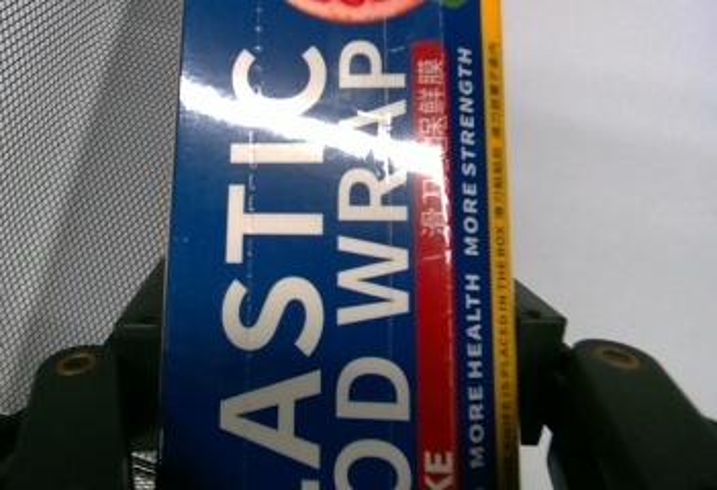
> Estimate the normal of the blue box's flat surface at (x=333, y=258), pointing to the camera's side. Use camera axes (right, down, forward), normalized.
[0.07, -0.10, -0.99]
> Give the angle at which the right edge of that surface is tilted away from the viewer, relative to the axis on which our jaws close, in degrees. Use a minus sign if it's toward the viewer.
-6
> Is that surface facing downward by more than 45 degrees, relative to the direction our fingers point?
nope
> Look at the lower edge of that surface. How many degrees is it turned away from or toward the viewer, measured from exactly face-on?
toward by 4 degrees
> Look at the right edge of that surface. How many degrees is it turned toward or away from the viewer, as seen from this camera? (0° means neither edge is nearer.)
away by 1 degree
